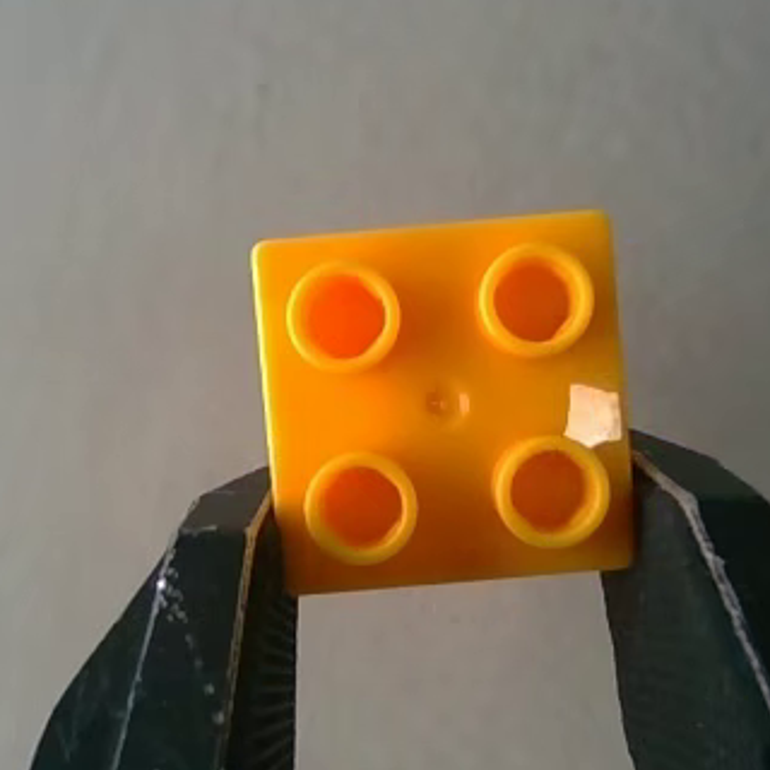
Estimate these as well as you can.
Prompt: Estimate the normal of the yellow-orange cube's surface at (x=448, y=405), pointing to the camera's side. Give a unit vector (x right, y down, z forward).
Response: [0.00, -0.12, -0.99]

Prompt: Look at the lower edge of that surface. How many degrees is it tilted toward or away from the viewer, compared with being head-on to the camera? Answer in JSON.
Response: {"direction": "toward", "degrees": 6}

